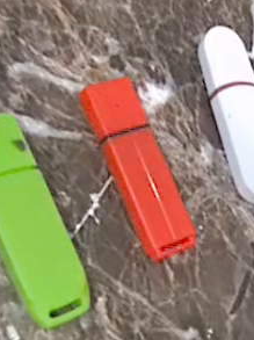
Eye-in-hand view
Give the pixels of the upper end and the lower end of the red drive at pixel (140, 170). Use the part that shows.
(104, 80) and (174, 257)
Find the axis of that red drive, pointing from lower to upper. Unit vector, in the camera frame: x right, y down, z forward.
x=-0.37, y=-0.90, z=0.24
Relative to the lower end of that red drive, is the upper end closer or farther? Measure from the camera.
Farther
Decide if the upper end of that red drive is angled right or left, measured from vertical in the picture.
Left
